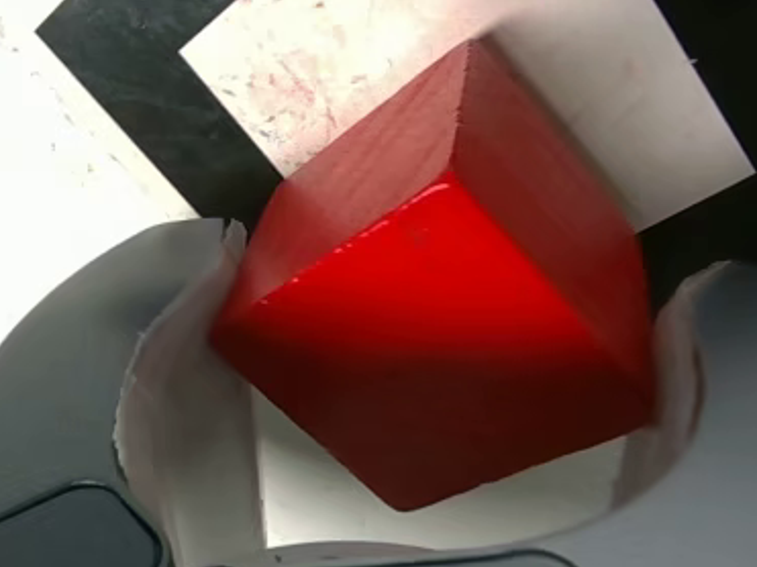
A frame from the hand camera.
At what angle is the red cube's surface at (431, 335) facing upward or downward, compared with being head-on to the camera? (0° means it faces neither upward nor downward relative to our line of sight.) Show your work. Normal (right, down, forward): (-0.14, 0.58, -0.80)
Result: Down by 39°.
